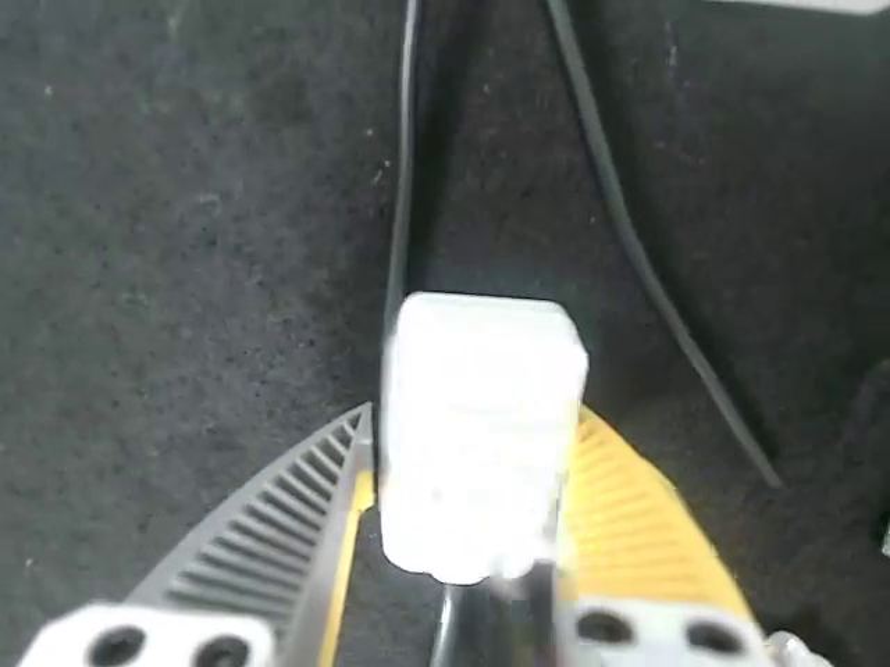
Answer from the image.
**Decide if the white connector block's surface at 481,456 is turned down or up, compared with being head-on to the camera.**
Down.

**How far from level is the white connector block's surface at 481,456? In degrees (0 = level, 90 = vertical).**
2 degrees.

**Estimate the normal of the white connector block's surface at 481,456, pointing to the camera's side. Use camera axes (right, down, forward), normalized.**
(-0.04, 0.43, -0.90)

